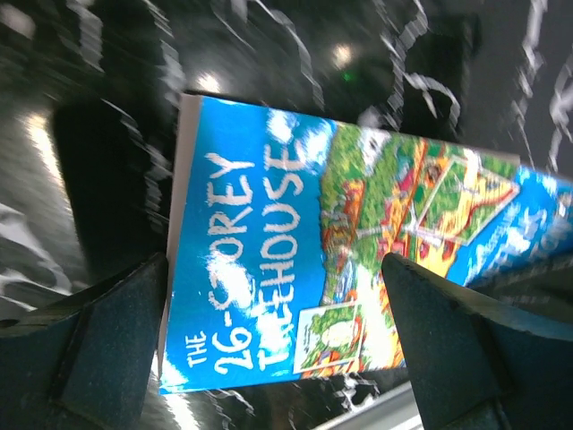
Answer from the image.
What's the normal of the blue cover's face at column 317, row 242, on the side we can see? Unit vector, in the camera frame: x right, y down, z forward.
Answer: [0.34, 0.33, -0.88]
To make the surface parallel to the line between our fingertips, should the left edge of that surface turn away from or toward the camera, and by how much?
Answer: turn it 20 deg away from the camera
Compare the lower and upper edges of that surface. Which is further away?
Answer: lower
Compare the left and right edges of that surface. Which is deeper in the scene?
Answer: right
